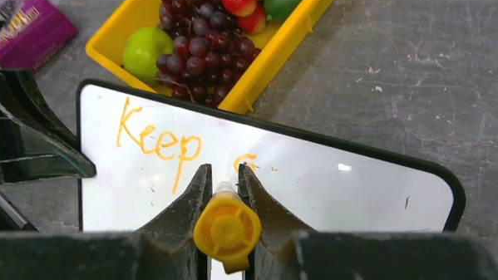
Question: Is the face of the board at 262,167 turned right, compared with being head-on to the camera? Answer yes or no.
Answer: No

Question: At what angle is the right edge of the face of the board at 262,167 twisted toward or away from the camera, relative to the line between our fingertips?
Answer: Toward by 26°

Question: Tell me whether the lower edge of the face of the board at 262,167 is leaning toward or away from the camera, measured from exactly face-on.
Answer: Away

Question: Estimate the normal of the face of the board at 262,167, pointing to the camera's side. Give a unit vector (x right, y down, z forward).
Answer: (-0.37, 0.23, -0.90)

